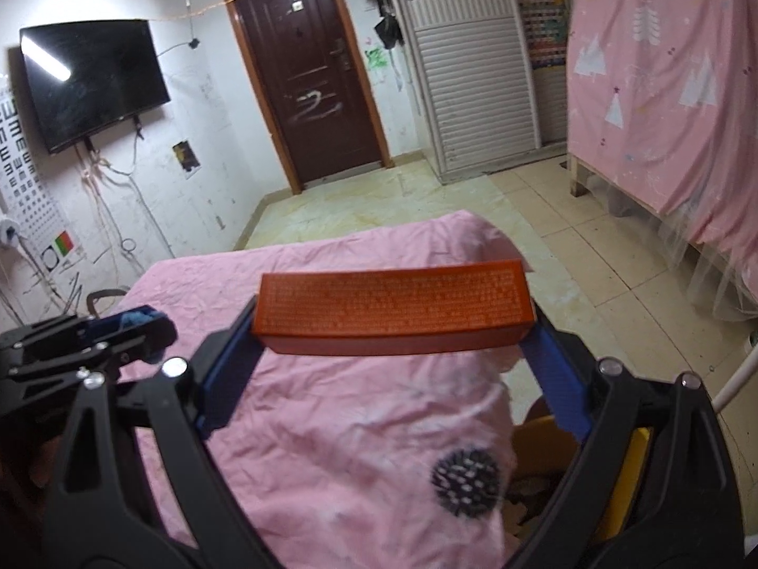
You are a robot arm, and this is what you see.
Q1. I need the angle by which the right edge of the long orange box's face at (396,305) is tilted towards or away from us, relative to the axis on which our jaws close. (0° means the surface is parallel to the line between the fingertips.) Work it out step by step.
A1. Normal (right, down, forward): x=-0.08, y=-0.42, z=-0.91
Line between the fingertips: x=1.00, y=0.01, z=-0.04
Result: Towards by 3°.

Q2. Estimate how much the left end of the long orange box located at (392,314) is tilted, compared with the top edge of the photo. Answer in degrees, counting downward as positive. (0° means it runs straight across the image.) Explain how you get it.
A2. Ends: left (250,319); right (534,295)
Result: 5

